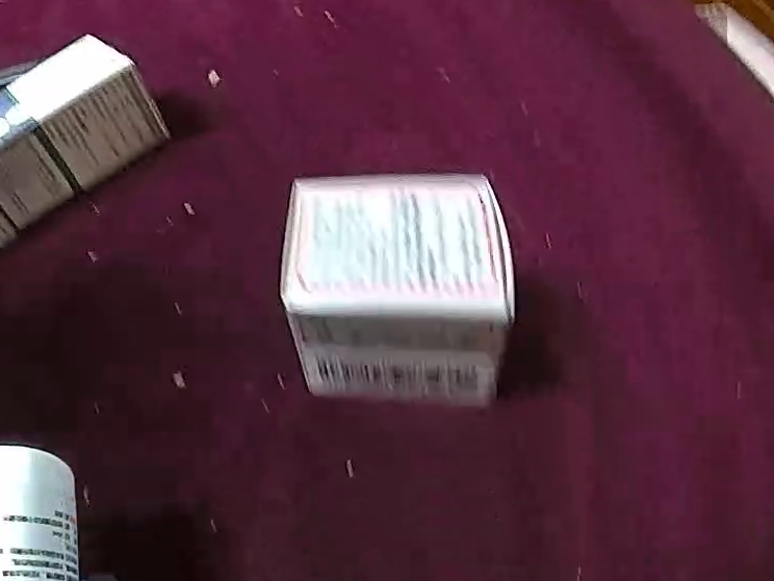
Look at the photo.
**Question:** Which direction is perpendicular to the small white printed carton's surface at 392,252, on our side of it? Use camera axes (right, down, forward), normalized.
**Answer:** (-0.05, -0.58, -0.81)

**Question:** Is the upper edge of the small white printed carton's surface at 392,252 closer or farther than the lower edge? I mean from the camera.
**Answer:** farther

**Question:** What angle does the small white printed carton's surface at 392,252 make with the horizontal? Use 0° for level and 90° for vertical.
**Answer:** 3°

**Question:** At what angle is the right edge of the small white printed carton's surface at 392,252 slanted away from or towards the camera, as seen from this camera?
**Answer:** 4° towards the camera

